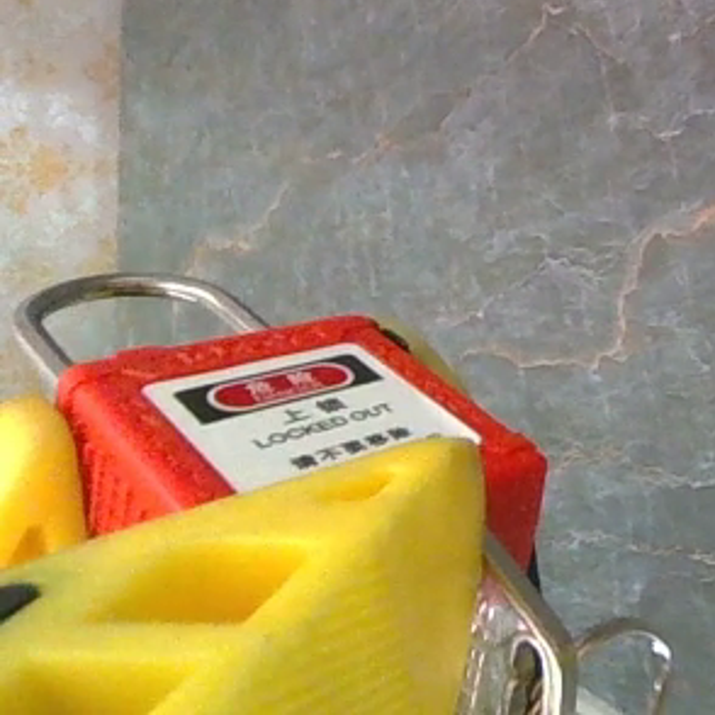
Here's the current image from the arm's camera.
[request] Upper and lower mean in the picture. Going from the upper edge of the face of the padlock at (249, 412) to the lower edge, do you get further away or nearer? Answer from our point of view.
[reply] Nearer
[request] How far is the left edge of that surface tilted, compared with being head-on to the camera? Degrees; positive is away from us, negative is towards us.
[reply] -6
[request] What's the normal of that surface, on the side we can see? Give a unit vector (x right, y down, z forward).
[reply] (0.10, -0.86, -0.50)
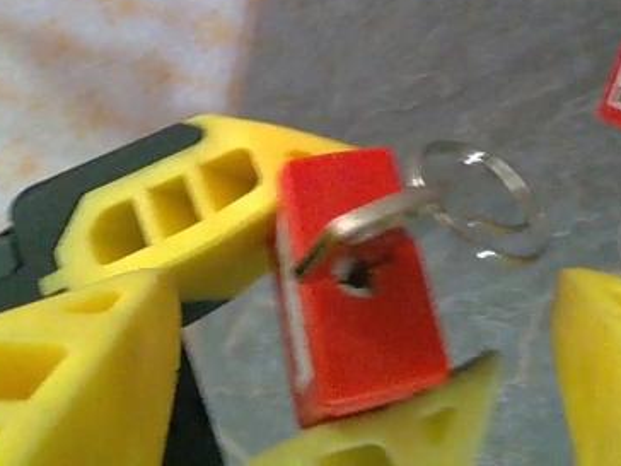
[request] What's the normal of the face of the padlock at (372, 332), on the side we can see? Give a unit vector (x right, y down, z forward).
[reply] (0.02, -0.10, -1.00)
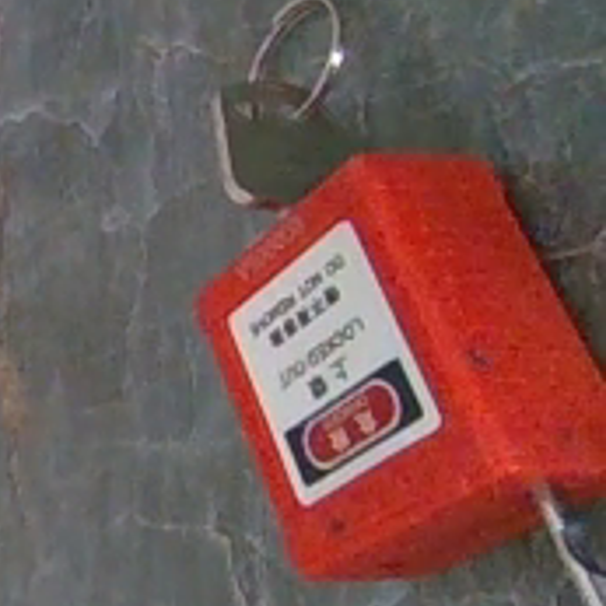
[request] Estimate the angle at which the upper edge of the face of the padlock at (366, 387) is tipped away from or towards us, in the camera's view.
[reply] Towards by 2°
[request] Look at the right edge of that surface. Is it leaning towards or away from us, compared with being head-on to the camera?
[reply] Towards
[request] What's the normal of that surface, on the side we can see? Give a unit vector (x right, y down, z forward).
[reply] (-0.77, 0.00, -0.64)
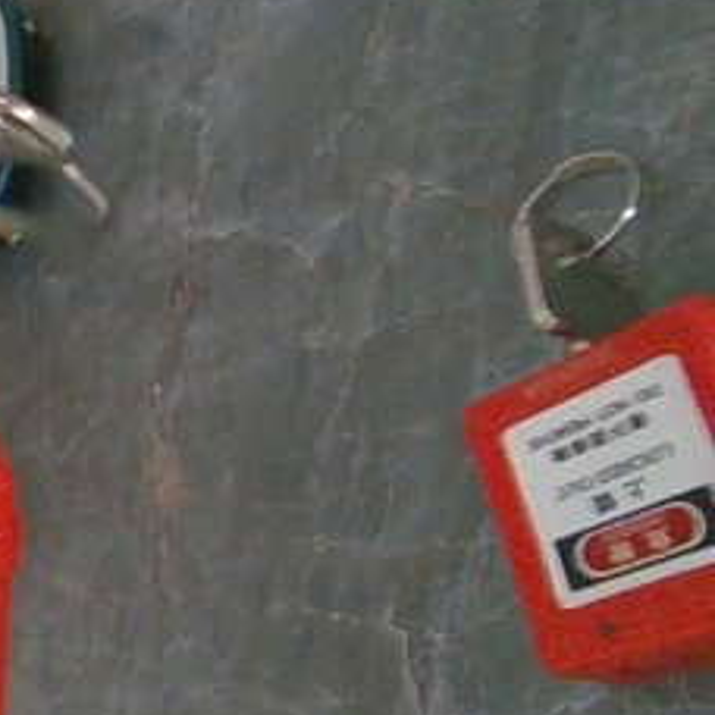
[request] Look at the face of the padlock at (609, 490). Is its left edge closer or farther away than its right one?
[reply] Farther away
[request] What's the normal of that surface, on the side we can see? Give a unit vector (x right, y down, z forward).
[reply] (-0.67, -0.17, -0.73)
